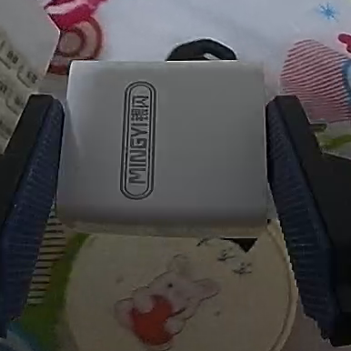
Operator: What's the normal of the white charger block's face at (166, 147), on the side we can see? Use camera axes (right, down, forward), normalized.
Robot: x=-0.05, y=-0.23, z=-0.97
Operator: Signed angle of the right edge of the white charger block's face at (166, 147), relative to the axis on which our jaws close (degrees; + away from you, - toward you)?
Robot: -4
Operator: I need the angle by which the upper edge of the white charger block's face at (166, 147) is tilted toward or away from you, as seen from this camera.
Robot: Away by 16 degrees
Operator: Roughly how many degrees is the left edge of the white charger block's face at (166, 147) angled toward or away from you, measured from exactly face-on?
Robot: Away by 4 degrees
